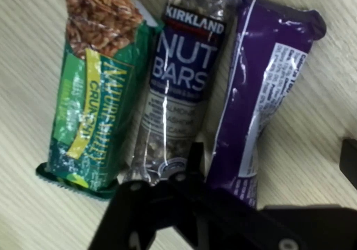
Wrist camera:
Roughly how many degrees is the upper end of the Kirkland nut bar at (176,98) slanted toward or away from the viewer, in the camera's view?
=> 19° toward.
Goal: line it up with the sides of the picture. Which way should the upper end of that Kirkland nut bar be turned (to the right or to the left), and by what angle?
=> Turn it 14° left.
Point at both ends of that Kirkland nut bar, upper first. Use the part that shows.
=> (198,8) and (155,185)
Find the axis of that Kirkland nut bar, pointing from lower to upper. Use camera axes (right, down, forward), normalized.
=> [0.23, -0.90, -0.38]
